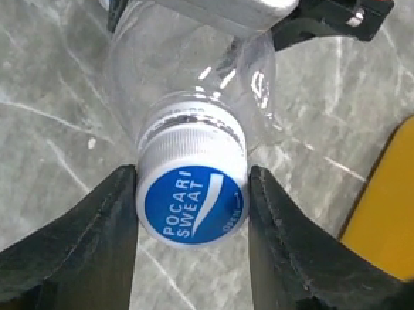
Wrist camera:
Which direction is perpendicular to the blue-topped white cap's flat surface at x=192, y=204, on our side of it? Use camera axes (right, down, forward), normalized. [0.08, 0.45, -0.89]
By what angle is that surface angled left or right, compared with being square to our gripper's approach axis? 6 deg right
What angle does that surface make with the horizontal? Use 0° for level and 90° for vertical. 20 deg
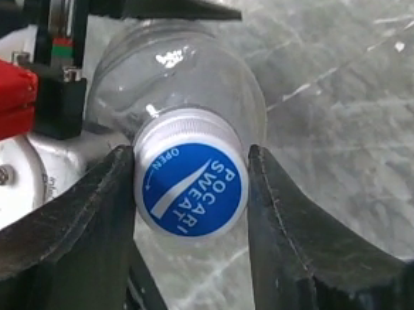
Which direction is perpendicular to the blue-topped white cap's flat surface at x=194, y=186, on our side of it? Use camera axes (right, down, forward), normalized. [0.01, 0.32, -0.95]
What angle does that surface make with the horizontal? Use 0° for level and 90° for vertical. 27 deg
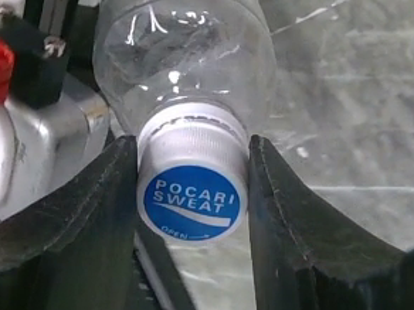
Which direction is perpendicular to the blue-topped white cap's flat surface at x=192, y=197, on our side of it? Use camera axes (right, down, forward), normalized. [-0.05, 0.54, -0.84]
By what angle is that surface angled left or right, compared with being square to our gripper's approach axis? 2 deg left
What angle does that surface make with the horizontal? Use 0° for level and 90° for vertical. 22 deg
